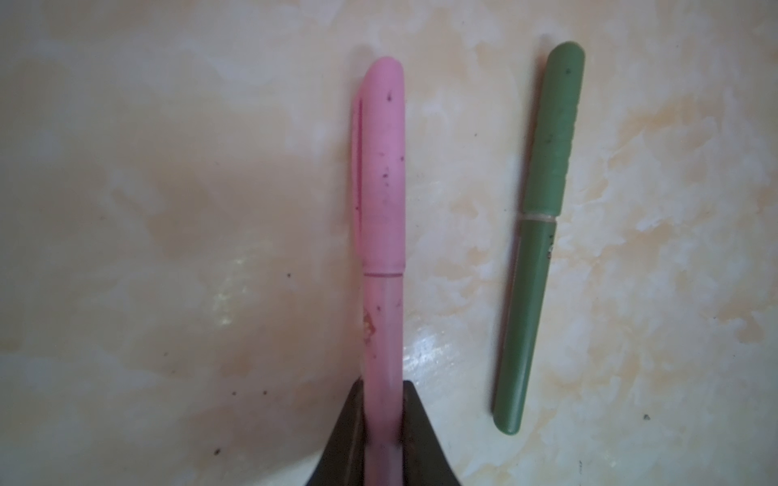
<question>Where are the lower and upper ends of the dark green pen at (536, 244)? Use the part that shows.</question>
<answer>(505, 433) and (569, 41)</answer>
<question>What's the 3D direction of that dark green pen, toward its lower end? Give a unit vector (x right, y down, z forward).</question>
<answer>[-0.14, 0.99, 0.08]</answer>
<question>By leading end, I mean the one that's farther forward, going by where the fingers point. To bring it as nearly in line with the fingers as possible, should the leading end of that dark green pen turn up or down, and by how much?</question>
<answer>turn it down by 67 degrees</answer>
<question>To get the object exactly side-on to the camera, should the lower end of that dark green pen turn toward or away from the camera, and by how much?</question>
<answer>turn it toward the camera by 1 degree</answer>
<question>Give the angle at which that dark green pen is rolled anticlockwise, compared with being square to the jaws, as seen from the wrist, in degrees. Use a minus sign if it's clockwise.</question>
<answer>-9</answer>
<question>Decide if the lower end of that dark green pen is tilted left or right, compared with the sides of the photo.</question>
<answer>left</answer>
